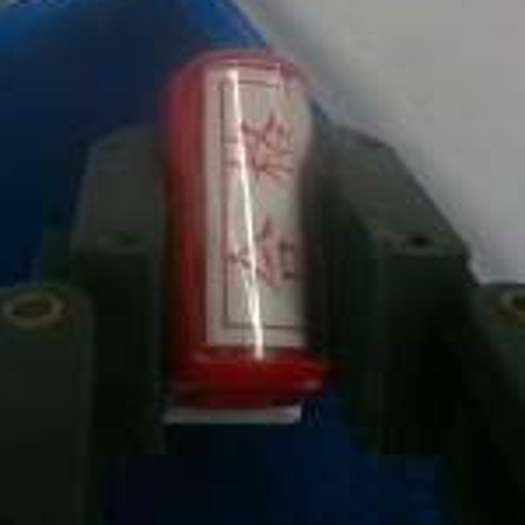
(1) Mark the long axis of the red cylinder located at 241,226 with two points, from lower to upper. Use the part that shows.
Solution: 239,409 and 243,50
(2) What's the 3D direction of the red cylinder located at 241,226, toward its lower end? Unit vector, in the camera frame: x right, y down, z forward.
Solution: [-0.01, 0.97, -0.22]
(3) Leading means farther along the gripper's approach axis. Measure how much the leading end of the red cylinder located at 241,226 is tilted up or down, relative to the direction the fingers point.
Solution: 51° up
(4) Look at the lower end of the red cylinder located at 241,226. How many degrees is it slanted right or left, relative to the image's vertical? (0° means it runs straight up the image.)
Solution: 1° left
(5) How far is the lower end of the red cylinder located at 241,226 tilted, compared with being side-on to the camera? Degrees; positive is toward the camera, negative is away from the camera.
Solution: 16
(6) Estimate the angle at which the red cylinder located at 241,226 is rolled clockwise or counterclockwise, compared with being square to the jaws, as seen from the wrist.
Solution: 3° clockwise
